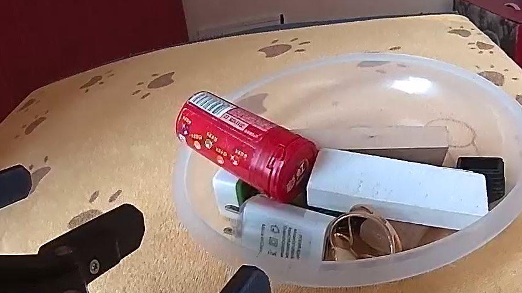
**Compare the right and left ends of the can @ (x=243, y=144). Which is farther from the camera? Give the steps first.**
Ends: left (x=182, y=107); right (x=306, y=180)
Axis, right to left (right, down, forward): x=-0.71, y=-0.39, z=0.59
Result: Left.

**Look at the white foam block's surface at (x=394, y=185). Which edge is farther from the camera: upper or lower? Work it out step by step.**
Normal (right, down, forward): x=-0.14, y=-0.70, z=-0.70
Result: Upper.

